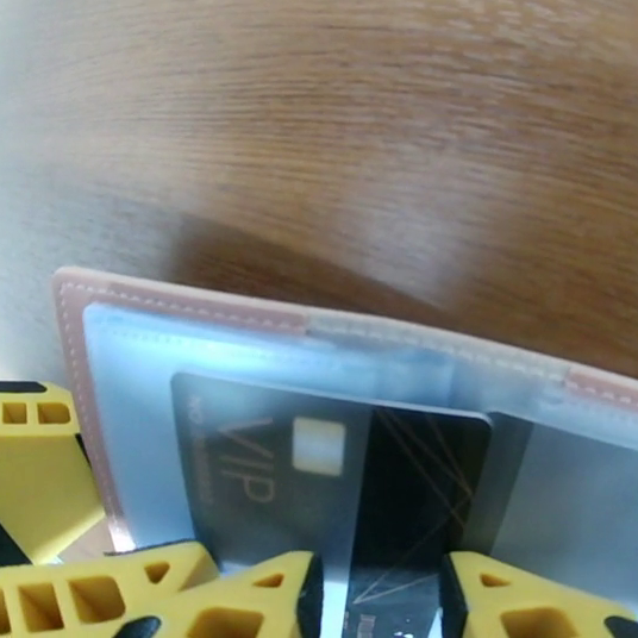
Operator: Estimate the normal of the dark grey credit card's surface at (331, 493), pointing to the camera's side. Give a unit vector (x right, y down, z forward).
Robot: x=-0.24, y=0.33, z=-0.91
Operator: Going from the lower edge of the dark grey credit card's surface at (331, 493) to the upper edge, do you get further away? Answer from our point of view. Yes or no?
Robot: No.
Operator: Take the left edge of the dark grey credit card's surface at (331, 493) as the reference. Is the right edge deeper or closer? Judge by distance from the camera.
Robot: Closer.
